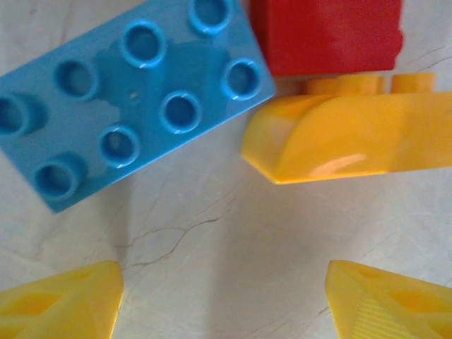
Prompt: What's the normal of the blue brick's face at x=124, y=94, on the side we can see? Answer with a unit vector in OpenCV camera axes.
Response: x=0.21, y=0.26, z=-0.94

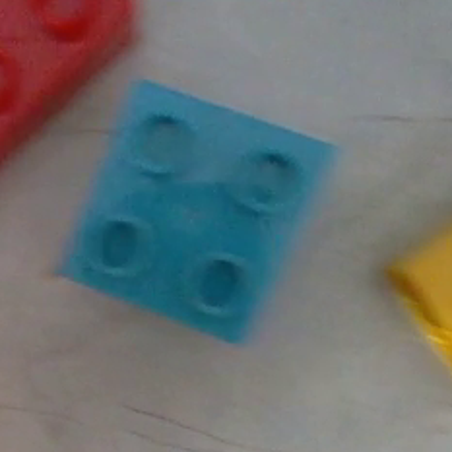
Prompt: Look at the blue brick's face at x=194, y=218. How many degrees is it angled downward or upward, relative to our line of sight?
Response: upward by 4 degrees

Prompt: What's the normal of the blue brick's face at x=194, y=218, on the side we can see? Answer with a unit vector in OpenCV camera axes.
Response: x=0.06, y=-0.05, z=-1.00

